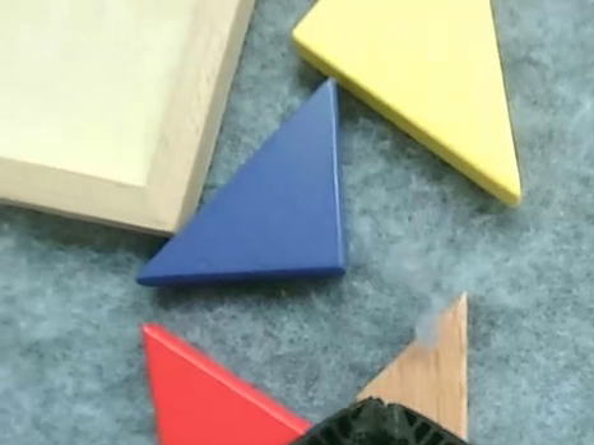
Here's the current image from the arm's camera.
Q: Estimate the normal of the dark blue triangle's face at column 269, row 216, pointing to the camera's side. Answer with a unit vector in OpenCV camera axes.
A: [-0.18, -0.28, -0.94]
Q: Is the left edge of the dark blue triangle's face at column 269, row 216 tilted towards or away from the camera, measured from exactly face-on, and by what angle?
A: 13 degrees away.
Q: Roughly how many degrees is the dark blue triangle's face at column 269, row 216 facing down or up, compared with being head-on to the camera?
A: 17 degrees up.
